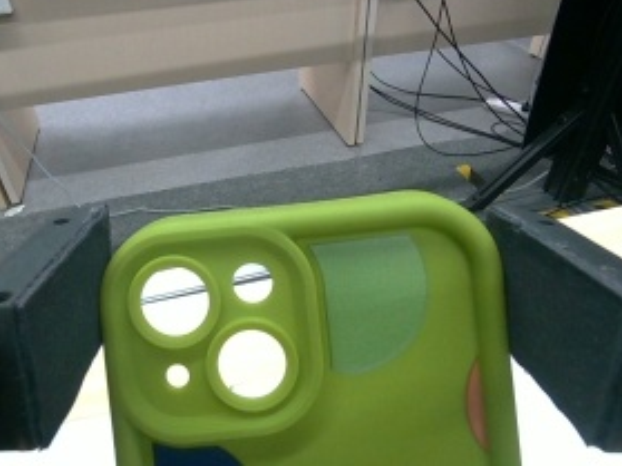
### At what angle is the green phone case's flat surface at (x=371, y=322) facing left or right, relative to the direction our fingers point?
0°

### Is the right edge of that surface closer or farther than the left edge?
Farther

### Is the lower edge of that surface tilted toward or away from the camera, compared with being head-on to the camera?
Away from the camera

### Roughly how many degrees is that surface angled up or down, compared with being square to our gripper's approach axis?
15° up

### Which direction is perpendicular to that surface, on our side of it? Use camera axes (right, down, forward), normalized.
[0.12, 0.11, -0.99]

